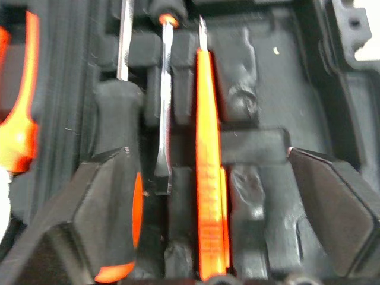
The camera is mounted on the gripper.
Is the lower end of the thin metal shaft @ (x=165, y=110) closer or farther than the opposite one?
Closer

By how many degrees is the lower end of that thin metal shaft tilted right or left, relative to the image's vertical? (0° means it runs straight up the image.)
2 deg left

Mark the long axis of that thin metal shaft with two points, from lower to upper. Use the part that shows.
(x=162, y=192) and (x=167, y=23)

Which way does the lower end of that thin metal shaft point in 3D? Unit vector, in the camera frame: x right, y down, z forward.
x=-0.01, y=0.98, z=-0.20

